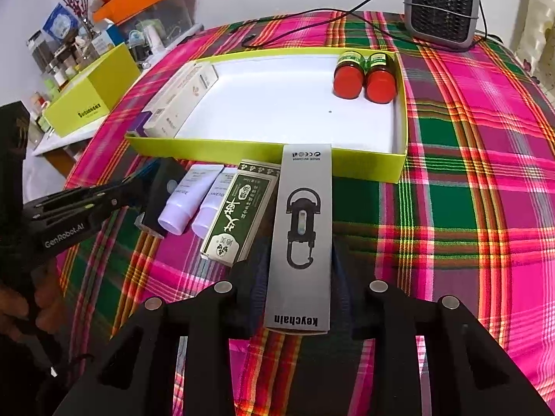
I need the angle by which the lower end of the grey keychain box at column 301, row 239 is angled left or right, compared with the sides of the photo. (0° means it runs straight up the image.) 3 degrees left
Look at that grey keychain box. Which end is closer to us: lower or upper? The lower end
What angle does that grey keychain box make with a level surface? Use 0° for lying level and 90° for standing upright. 0 degrees
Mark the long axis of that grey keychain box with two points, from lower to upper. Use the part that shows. column 295, row 334 and column 307, row 143
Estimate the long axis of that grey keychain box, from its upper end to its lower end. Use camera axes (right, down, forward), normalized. x=-0.11, y=0.89, z=-0.44
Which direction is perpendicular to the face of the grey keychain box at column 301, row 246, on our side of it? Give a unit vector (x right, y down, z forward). x=-0.19, y=-0.45, z=-0.87
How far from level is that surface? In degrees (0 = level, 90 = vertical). 3 degrees
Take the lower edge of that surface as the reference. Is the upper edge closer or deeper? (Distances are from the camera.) Deeper
